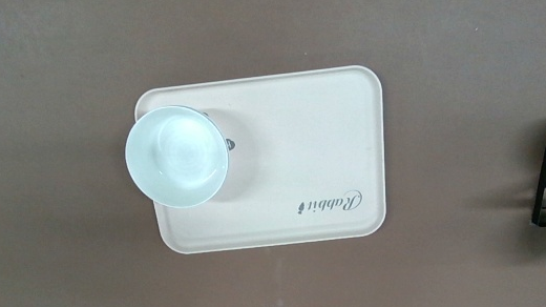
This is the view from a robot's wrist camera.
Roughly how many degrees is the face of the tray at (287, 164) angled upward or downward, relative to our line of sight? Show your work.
Normal (right, down, forward): [-0.02, 0.18, -0.98]
Result: Down by 12 deg.

